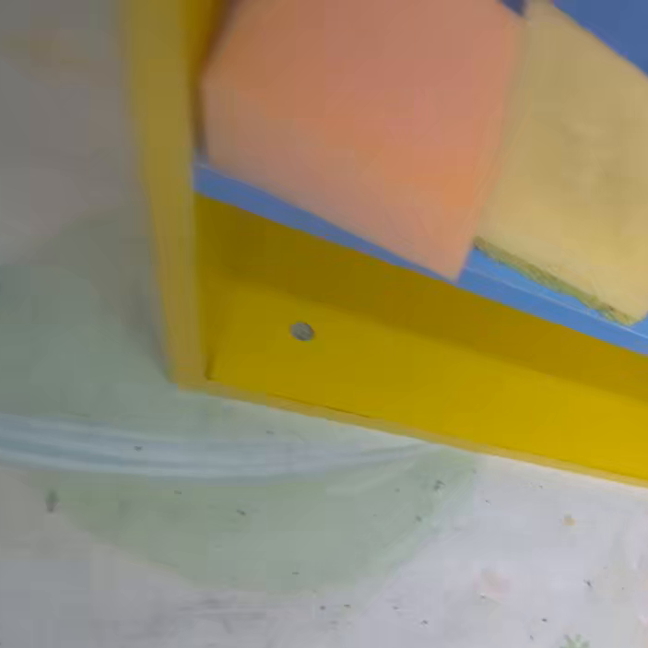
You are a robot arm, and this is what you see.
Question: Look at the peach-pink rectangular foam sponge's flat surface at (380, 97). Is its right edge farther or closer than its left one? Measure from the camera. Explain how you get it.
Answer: Normal (right, down, forward): x=0.18, y=-0.47, z=-0.86
Result: Farther

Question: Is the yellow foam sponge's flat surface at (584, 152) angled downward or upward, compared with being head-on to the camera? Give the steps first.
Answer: Normal (right, down, forward): x=0.14, y=-0.50, z=-0.86
Result: Up

